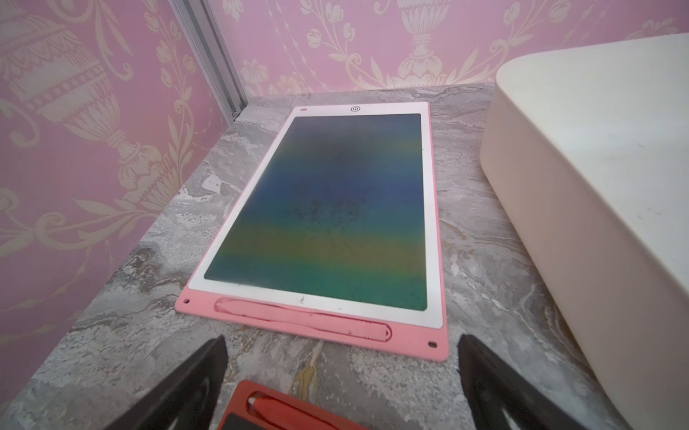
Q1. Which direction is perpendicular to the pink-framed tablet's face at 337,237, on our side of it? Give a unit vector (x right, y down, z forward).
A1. x=-0.12, y=-0.66, z=-0.74

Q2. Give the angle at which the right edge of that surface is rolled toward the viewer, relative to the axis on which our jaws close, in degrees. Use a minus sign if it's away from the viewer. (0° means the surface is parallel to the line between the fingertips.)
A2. 7

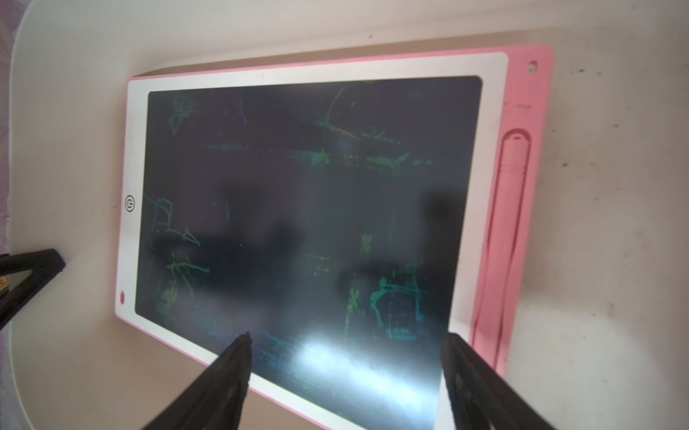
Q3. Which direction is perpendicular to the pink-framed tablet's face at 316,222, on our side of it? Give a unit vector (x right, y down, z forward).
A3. x=-0.33, y=0.03, z=-0.94

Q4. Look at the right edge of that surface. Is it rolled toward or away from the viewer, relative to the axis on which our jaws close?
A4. Toward the viewer.

